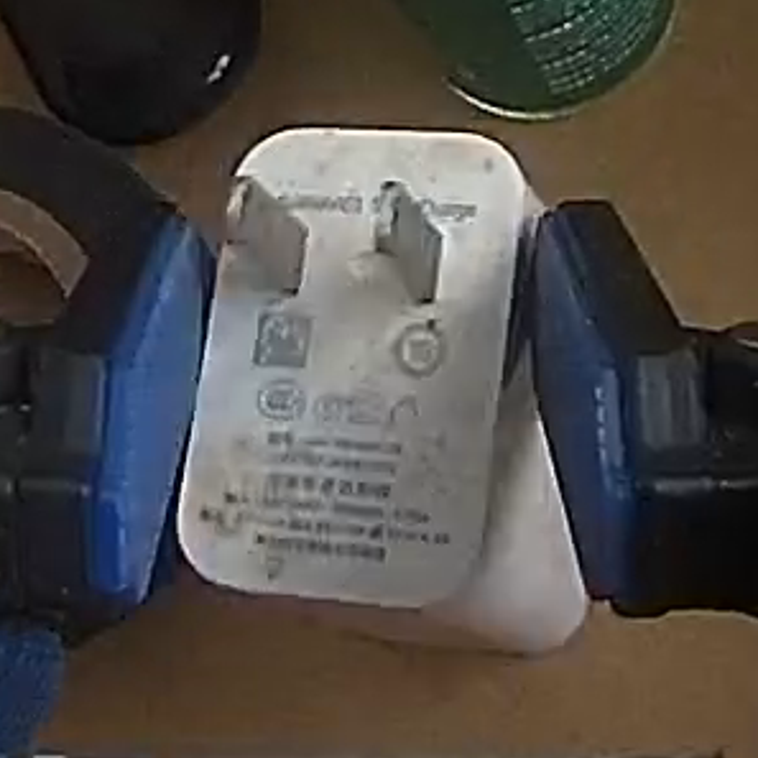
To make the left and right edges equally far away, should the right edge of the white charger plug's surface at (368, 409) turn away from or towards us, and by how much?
Turn it 14 degrees away from us

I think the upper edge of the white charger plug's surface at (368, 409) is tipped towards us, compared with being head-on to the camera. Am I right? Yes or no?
No

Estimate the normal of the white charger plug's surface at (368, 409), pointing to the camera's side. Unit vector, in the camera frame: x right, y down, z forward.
x=-0.23, y=-0.25, z=-0.94

